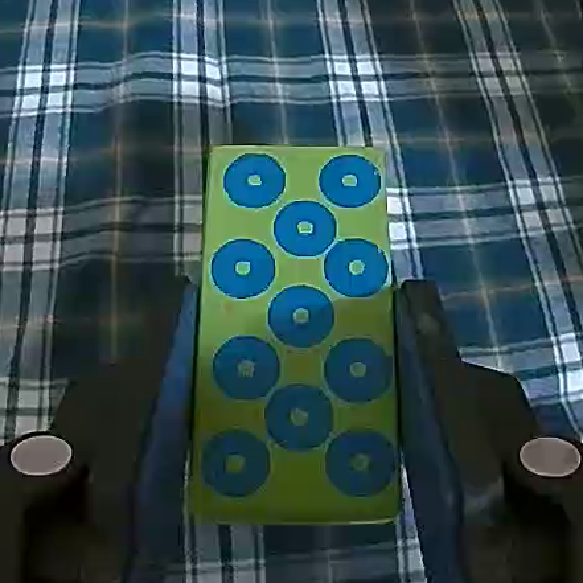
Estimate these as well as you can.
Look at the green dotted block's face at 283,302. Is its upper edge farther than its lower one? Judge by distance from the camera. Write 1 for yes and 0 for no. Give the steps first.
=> Normal (right, down, forward): x=0.00, y=-0.38, z=-0.92
Result: 1
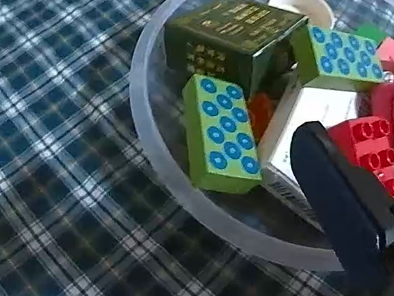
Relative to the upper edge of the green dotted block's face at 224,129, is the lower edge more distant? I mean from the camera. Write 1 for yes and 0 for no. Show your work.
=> Normal (right, down, forward): x=0.43, y=-0.53, z=-0.73
Result: 0
